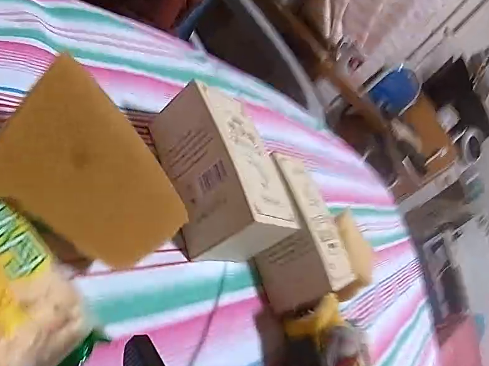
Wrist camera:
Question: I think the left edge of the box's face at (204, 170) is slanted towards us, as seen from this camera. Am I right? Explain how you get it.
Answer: Normal (right, down, forward): x=-0.55, y=-0.15, z=-0.82
Result: No.

